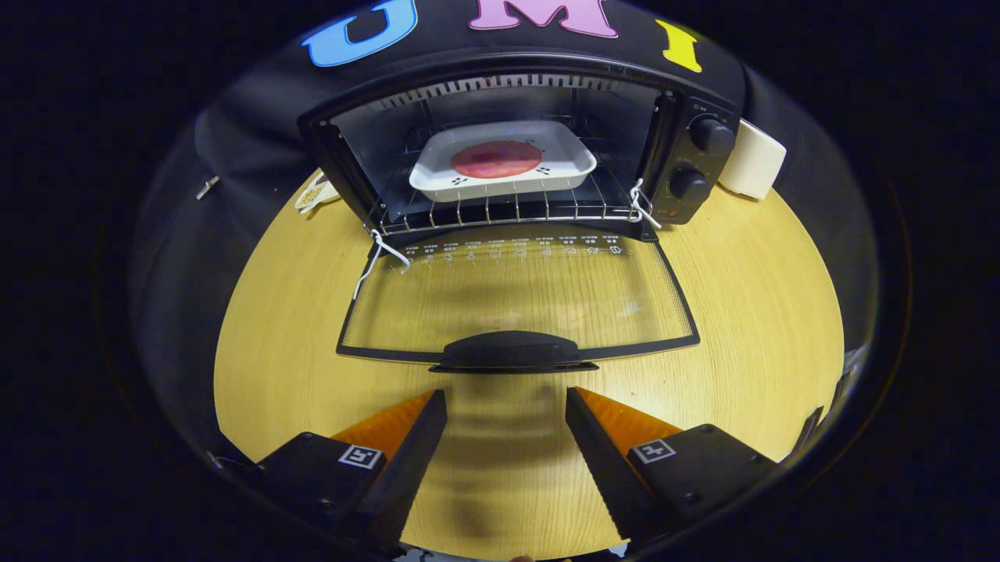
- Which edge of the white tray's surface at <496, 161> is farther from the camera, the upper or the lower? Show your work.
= Normal (right, down, forward): [-0.11, -0.44, -0.89]
Result: The upper edge
